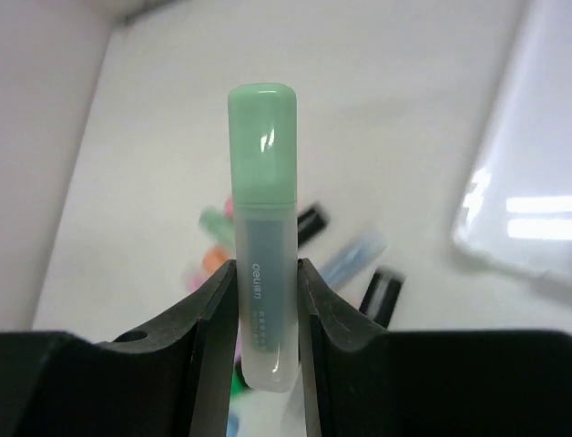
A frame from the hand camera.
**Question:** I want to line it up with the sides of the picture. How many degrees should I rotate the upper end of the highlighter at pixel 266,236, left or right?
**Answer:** turn it 1° right

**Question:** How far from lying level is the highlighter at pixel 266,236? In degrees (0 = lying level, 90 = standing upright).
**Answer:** 27°

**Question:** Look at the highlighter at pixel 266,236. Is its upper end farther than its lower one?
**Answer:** no

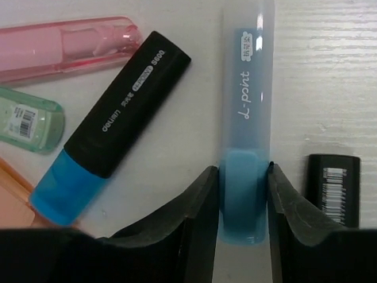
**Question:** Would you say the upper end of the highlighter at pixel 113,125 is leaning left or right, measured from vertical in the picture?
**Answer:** right

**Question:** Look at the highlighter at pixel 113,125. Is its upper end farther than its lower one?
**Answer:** no

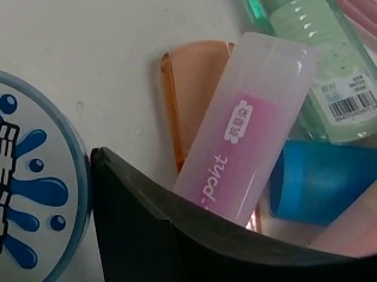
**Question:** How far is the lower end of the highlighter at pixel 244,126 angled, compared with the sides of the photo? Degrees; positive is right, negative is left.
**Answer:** -24

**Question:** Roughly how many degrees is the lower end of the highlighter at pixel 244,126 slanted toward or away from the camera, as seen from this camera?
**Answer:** 0°

